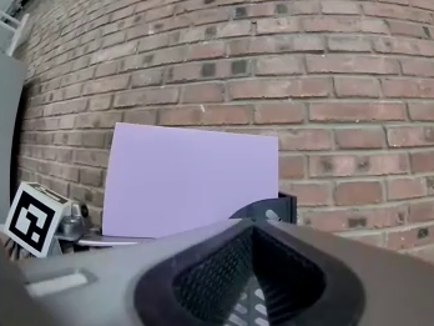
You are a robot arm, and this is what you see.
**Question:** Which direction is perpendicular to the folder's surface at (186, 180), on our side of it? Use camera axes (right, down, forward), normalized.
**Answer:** [0.16, -0.09, -0.98]

